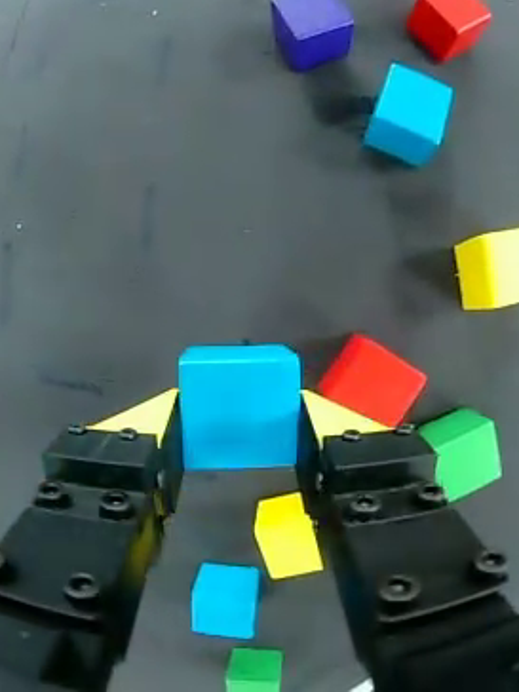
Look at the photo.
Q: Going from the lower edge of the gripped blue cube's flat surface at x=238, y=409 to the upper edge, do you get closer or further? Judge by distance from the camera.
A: closer
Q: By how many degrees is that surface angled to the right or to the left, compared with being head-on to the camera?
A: 1° right
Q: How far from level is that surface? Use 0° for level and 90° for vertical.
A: 10°
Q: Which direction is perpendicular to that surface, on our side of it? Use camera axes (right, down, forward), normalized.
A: x=0.07, y=0.22, z=-0.97
